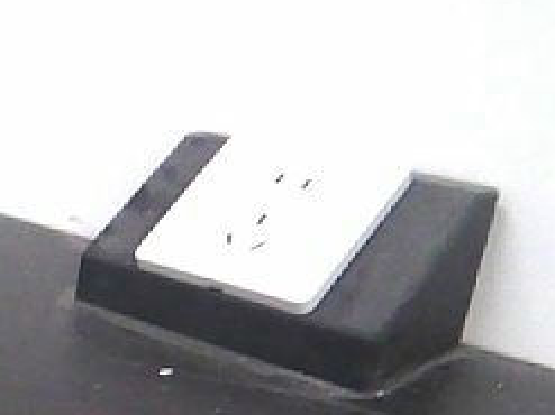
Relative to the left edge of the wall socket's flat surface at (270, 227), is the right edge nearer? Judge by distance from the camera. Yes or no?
Yes
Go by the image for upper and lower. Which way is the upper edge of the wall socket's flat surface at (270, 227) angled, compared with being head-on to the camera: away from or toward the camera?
Away from the camera
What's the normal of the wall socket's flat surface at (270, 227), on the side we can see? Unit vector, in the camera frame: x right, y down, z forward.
(-0.13, -0.73, -0.67)
